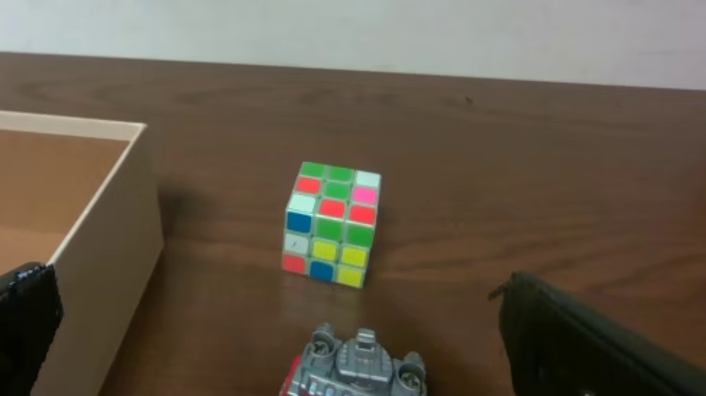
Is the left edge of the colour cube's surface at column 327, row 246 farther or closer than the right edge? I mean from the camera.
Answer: farther
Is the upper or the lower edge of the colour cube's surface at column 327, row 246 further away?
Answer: the lower edge
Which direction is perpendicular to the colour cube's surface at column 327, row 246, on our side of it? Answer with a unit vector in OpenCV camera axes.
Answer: [-0.18, 0.62, -0.76]
